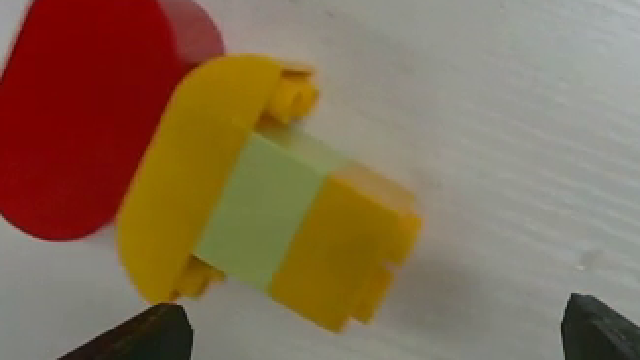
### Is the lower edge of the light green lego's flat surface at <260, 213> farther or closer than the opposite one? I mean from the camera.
farther

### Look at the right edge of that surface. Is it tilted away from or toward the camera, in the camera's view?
toward the camera

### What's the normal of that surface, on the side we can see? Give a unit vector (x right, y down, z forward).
x=-0.19, y=0.15, z=-0.97

